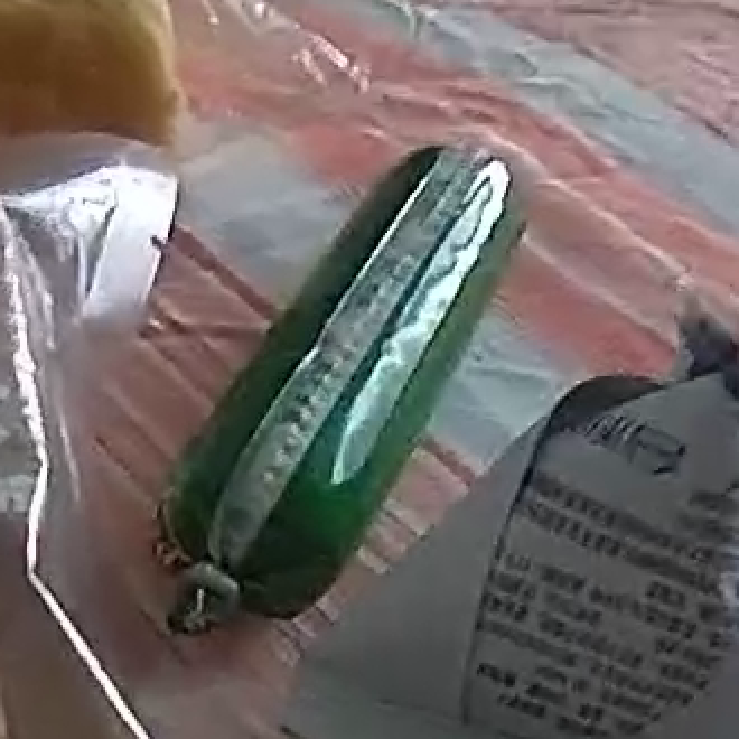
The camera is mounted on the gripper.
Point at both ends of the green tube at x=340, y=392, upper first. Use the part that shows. x=492, y=150 and x=193, y=639
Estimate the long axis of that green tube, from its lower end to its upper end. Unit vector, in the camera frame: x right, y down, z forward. (0.35, -0.59, 0.73)
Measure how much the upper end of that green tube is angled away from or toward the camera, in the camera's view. away by 48 deg
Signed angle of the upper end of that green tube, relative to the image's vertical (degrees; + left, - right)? -31
